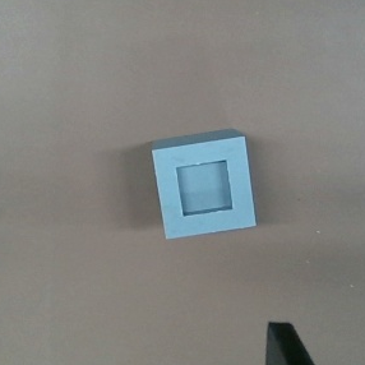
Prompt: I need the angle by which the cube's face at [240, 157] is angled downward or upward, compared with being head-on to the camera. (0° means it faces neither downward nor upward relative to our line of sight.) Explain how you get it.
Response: Normal (right, down, forward): x=0.05, y=0.20, z=-0.98
Result: down by 9 deg

